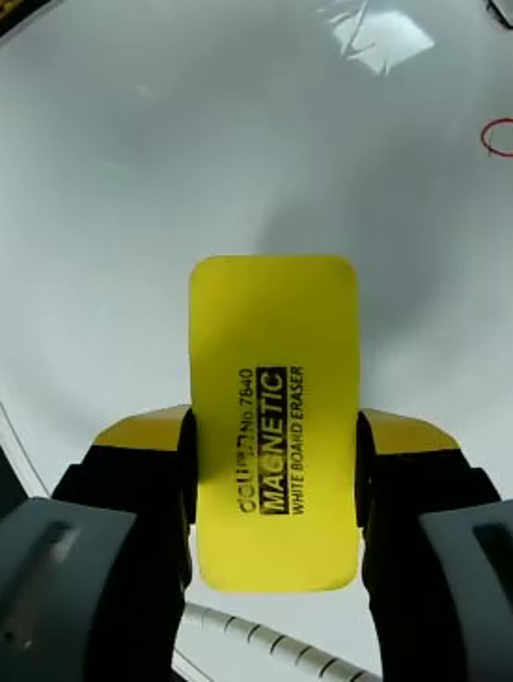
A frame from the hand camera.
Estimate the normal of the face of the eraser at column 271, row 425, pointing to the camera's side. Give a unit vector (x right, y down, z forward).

[-0.05, -0.02, -1.00]

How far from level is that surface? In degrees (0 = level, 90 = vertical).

4°

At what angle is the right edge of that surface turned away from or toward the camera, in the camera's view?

toward by 1°

